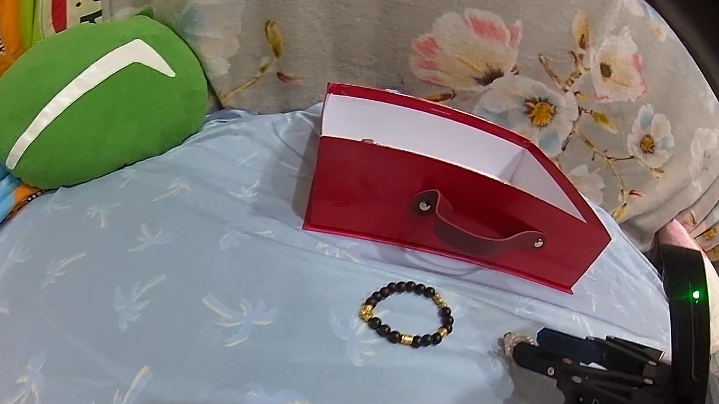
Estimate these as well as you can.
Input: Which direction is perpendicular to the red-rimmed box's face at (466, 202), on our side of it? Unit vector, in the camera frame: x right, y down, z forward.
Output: x=0.00, y=0.53, z=-0.85
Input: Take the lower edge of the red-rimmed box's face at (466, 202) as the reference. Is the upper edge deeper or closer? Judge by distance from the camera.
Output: closer
